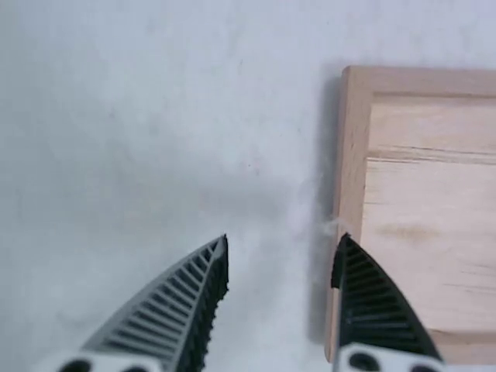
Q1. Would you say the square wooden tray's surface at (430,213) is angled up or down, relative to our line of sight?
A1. Down

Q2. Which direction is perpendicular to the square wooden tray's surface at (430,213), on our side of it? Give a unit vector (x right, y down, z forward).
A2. x=0.00, y=0.11, z=-0.99

